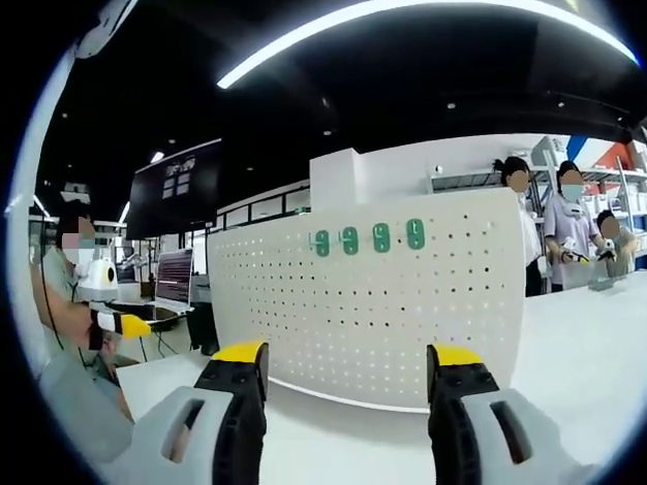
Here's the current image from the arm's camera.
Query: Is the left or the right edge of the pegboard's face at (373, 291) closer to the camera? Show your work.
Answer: Normal (right, down, forward): [-0.50, -0.03, -0.86]
Result: The right edge
